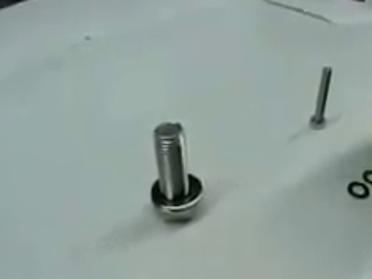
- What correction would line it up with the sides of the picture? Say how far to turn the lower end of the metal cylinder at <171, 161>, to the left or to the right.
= turn it left by 5 degrees
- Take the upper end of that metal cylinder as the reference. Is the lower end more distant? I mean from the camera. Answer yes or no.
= yes
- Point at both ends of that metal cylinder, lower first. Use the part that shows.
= <175, 200> and <167, 122>
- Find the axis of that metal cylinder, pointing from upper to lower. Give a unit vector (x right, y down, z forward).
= (0.05, 0.84, 0.54)
